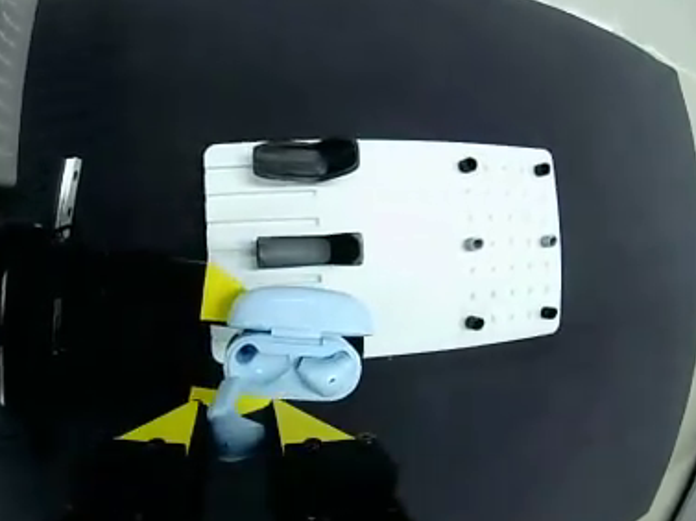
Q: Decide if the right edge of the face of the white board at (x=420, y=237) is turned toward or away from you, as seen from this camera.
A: Away.
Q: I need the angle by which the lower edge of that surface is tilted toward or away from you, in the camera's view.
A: Toward by 3 degrees.
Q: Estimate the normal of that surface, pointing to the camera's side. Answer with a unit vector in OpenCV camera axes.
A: (0.19, 0.01, -0.98)
